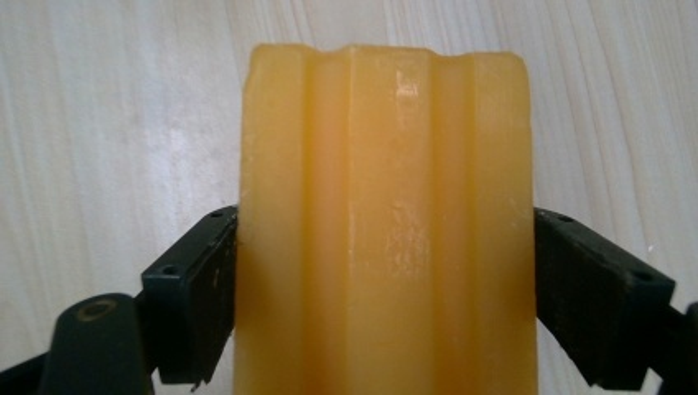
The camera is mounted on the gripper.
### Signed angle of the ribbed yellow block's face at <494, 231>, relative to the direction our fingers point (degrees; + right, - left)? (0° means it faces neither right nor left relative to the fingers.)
-1

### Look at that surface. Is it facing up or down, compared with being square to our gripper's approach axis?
Up.

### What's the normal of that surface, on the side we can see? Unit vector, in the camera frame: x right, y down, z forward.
x=0.00, y=-0.03, z=-1.00

